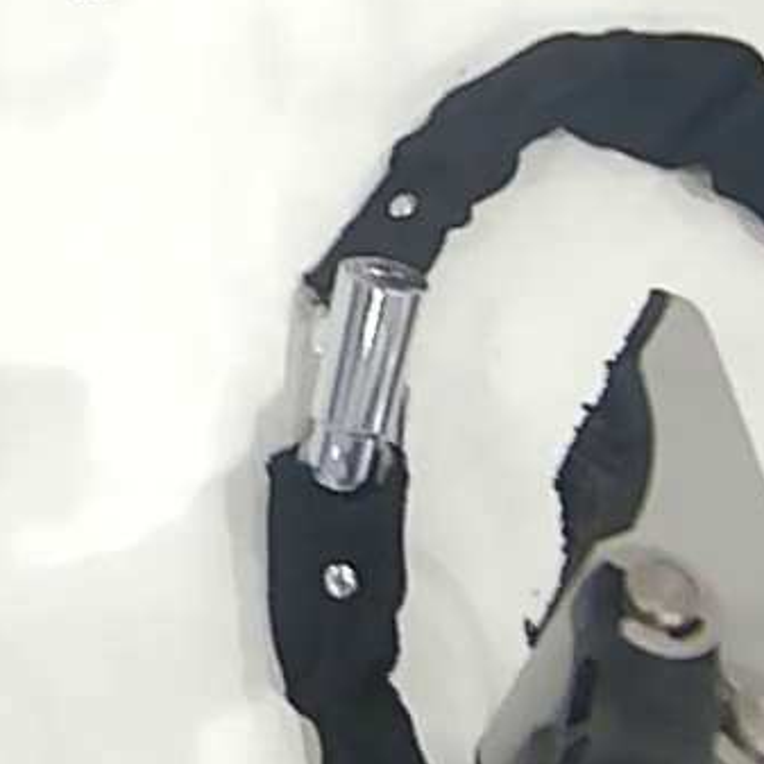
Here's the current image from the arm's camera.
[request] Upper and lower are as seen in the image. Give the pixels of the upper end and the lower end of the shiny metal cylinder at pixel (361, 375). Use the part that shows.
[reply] (379, 259) and (341, 493)
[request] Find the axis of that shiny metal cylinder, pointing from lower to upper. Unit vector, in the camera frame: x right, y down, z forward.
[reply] (0.17, -0.97, -0.20)
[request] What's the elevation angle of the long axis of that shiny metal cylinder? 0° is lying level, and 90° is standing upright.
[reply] 17 degrees
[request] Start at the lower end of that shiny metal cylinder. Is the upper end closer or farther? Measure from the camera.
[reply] Closer
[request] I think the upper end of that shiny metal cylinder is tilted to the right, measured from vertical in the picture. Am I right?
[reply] Yes
